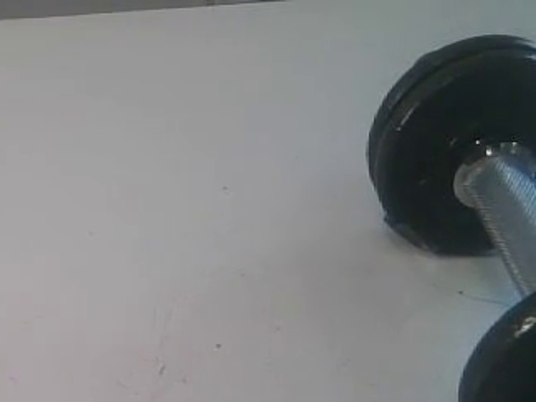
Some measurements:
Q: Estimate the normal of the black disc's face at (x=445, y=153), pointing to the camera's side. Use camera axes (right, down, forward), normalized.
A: x=0.15, y=0.27, z=-0.95
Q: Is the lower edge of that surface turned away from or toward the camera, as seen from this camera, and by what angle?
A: 14° away
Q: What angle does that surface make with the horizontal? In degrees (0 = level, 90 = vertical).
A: 76°
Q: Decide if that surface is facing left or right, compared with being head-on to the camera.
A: right
